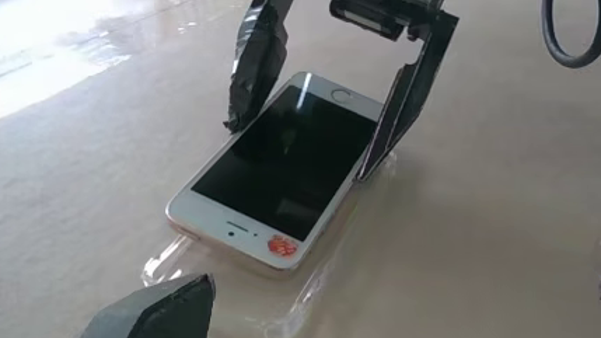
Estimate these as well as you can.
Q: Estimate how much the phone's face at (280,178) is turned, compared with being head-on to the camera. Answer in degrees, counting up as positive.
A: 48
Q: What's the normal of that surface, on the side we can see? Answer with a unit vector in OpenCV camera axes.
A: x=0.03, y=-0.76, z=-0.65
